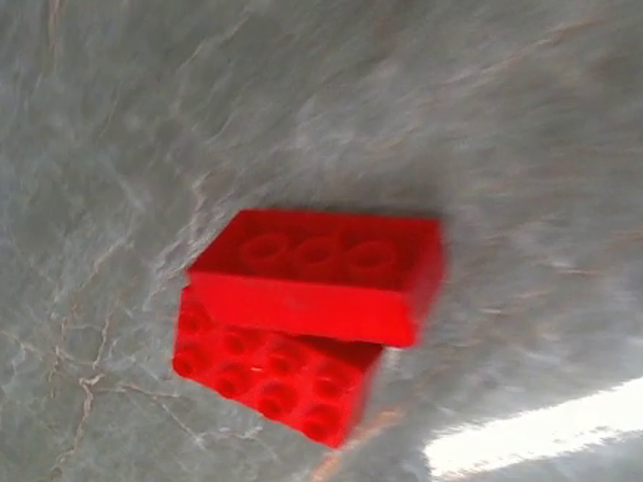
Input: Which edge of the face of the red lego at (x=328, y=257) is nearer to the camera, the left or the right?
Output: the right edge
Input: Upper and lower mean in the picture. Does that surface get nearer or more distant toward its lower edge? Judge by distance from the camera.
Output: nearer
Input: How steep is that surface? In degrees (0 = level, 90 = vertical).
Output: 65 degrees
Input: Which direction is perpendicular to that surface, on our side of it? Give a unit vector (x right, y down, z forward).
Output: [-0.25, -0.79, -0.56]
